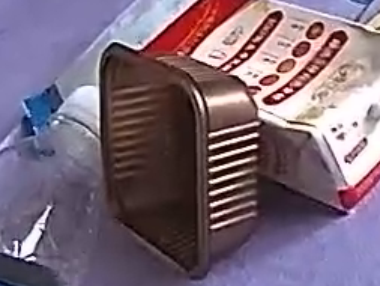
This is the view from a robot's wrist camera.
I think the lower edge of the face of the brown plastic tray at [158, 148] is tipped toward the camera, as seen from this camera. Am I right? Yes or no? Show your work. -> Normal (right, down, forward): [-0.74, 0.20, -0.65]
Result: no
